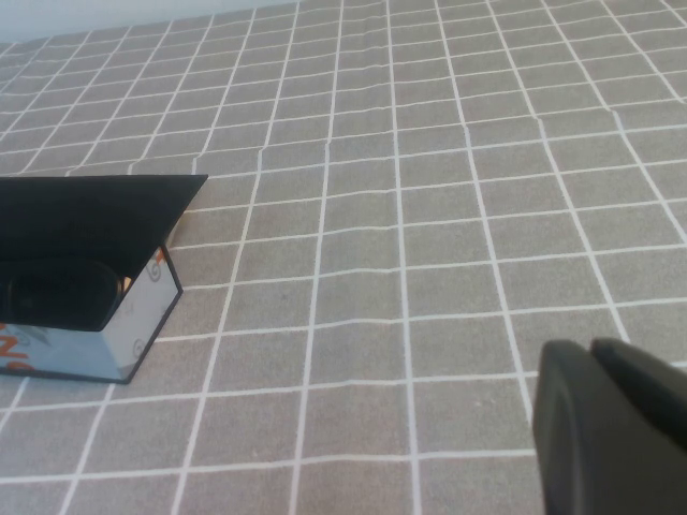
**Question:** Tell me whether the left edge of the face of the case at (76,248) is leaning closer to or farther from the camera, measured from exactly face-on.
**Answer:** Farther.

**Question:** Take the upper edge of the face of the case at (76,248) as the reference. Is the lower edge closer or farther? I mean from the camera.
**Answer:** Closer.

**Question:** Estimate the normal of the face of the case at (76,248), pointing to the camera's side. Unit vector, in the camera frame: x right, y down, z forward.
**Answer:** [-0.14, -0.77, -0.63]

